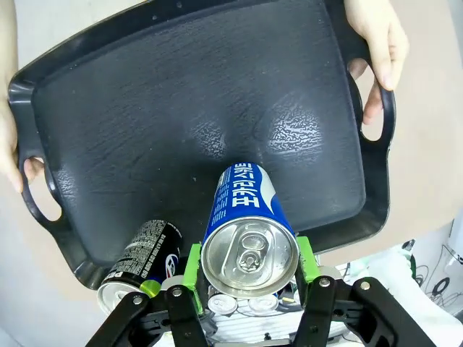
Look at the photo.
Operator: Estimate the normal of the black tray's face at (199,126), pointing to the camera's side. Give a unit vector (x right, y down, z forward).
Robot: x=-0.01, y=0.29, z=-0.96
